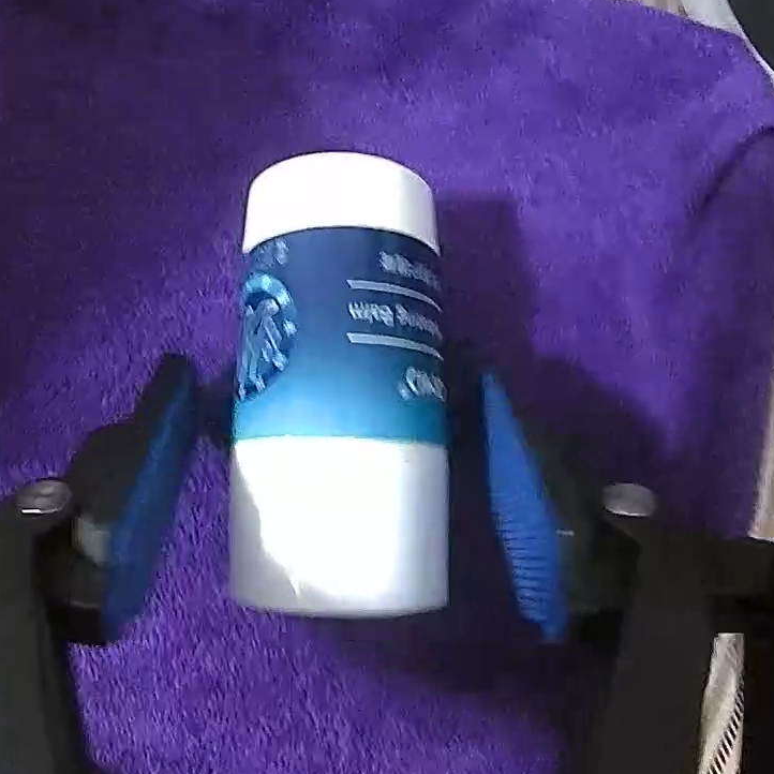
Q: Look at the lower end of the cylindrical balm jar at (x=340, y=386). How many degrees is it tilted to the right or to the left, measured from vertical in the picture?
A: 1 degree left
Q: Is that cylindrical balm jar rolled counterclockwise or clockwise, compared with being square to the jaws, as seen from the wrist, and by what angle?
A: 2 degrees CW
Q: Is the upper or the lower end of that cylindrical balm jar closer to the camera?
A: Lower
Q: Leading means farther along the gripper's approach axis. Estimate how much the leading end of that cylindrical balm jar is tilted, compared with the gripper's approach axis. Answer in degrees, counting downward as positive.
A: -47
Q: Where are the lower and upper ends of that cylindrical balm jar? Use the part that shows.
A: (x=335, y=617) and (x=344, y=153)
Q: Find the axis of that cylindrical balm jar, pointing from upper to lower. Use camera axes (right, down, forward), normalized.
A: x=0.00, y=0.98, z=-0.21
